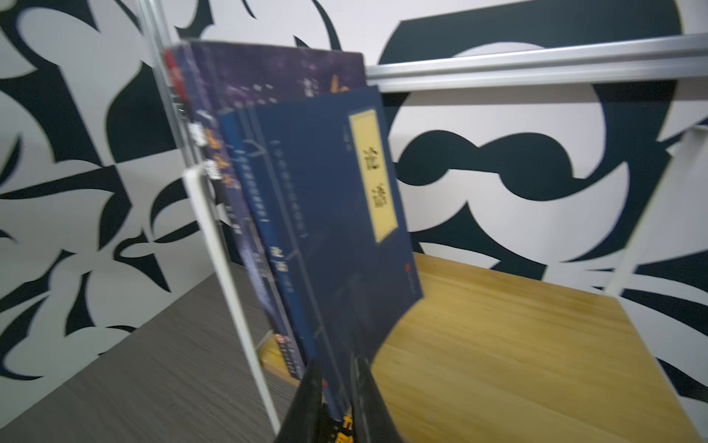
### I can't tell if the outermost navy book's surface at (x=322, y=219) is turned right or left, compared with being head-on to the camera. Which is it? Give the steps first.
Normal (right, down, forward): x=0.77, y=0.02, z=-0.64
Result: right

